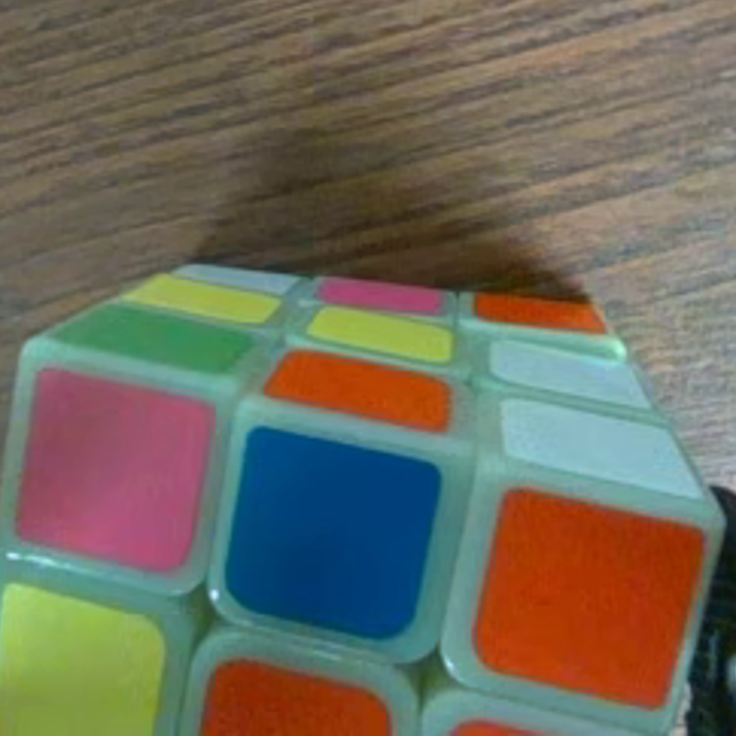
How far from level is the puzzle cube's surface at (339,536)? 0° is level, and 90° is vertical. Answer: 7 deg
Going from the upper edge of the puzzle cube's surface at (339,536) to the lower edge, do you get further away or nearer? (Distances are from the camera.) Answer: Further away
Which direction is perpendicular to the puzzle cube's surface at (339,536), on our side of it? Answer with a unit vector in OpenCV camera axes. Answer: (-0.02, 0.21, -0.98)
